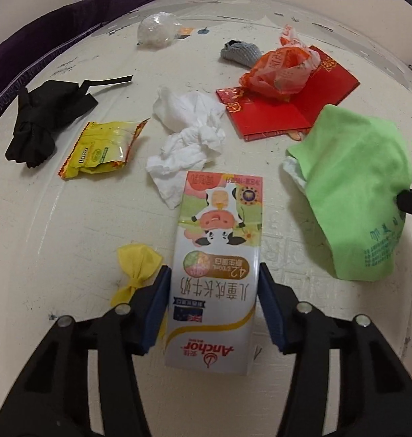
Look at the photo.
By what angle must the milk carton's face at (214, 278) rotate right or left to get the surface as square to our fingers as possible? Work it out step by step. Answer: Normal (right, down, forward): (-0.08, -0.31, -0.95)
Fingers: (0.02, -0.27, 0.96)
Result: turn it right by 4 degrees
